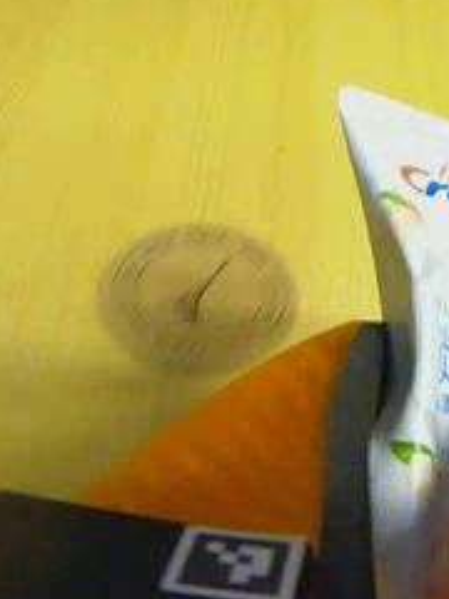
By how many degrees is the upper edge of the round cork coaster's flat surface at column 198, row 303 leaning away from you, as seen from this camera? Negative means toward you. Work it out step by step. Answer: Normal (right, down, forward): x=-0.08, y=-0.49, z=-0.87
Result: 29
